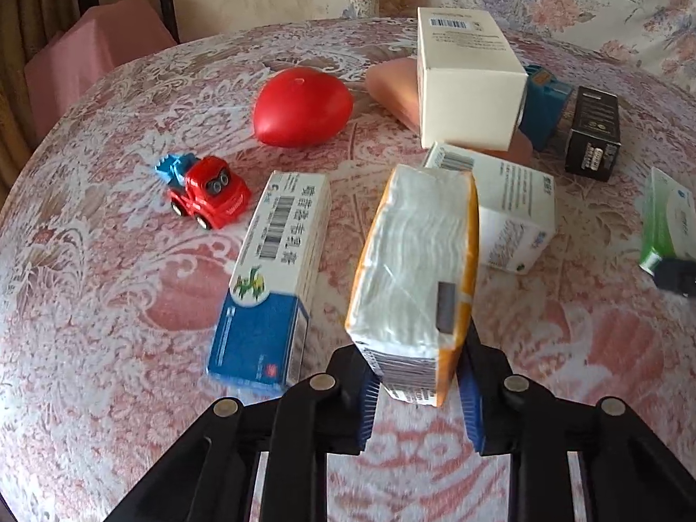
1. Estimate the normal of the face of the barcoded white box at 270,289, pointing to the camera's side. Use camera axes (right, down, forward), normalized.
[-0.07, -0.53, -0.85]
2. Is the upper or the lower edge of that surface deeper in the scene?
Upper.
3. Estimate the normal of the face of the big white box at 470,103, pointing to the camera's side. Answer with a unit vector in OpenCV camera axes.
[-0.09, 0.87, -0.48]
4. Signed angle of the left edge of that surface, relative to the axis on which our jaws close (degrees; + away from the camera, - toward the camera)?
-1
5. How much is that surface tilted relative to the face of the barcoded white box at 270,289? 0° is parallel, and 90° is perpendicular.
87 deg.
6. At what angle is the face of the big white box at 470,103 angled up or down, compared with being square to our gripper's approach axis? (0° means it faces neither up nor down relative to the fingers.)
Down by 41 deg.
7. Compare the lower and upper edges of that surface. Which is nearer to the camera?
Upper.
